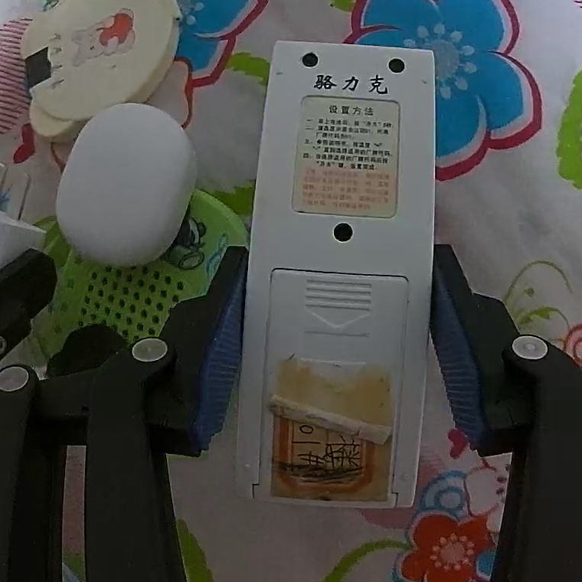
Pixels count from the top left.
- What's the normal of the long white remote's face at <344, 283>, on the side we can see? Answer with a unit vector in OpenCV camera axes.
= [-0.11, 0.00, -0.99]
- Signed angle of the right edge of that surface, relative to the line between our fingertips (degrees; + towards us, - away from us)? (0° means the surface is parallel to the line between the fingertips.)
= 1
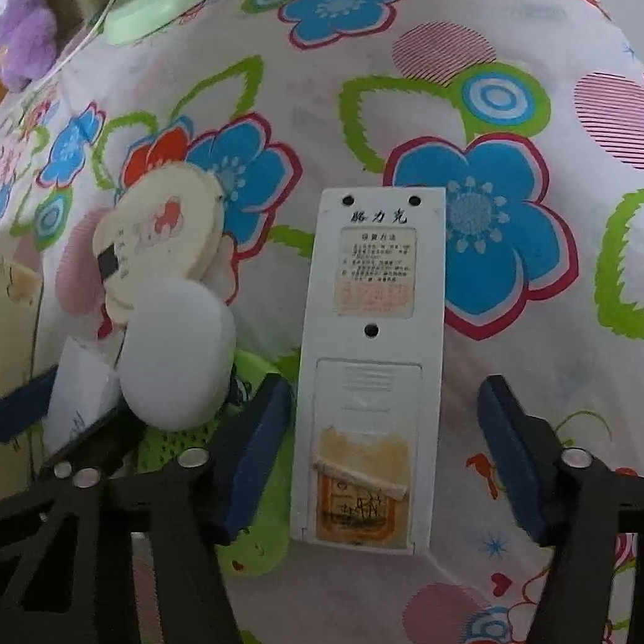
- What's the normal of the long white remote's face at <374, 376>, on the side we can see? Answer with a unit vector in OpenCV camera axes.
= [-0.29, -0.19, -0.94]
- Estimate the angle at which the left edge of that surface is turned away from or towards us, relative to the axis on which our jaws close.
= Away from us by 8°
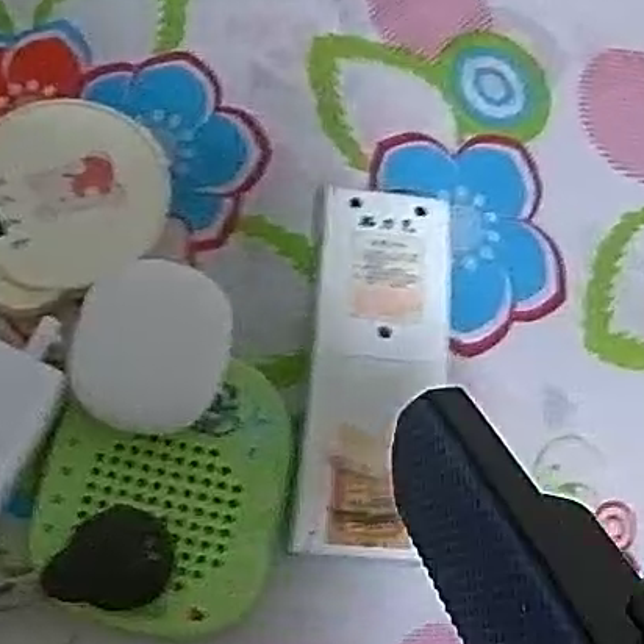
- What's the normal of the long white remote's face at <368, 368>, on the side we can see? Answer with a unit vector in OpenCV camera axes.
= [0.18, -0.34, -0.92]
